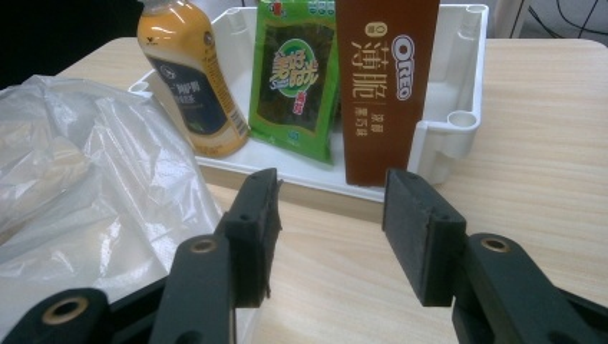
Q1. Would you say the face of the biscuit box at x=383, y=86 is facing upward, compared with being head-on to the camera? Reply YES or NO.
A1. NO

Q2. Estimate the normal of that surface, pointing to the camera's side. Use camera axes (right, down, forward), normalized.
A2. [-0.25, 0.71, -0.66]

